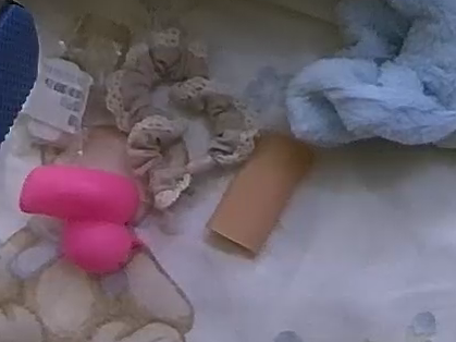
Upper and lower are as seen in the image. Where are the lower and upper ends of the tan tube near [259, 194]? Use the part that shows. [228, 252] and [290, 135]
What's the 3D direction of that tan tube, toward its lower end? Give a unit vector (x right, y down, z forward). x=-0.46, y=0.82, z=-0.34
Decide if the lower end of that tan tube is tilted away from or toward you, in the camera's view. toward me
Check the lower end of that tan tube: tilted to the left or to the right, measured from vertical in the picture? to the left
